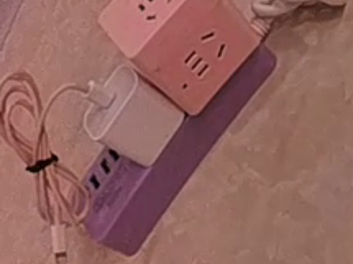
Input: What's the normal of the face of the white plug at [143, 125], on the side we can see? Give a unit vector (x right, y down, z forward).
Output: x=0.43, y=0.49, z=-0.76
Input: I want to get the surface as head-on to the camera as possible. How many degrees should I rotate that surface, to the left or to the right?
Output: Turn it 26° left.
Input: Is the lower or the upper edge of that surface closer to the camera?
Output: Upper.
